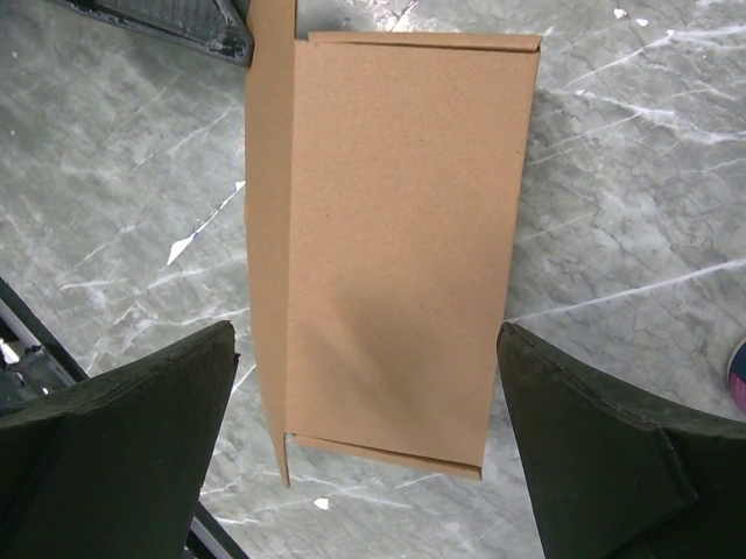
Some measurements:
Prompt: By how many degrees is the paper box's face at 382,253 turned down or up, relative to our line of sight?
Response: 11 degrees down

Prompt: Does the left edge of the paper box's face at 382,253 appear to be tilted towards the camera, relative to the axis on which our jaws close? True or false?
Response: false

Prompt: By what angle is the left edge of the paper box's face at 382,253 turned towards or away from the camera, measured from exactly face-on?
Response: 10 degrees away

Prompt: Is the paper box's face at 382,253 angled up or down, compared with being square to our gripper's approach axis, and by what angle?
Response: 36 degrees up

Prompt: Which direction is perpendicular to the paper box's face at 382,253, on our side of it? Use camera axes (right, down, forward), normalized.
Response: (-0.20, 0.24, -0.95)

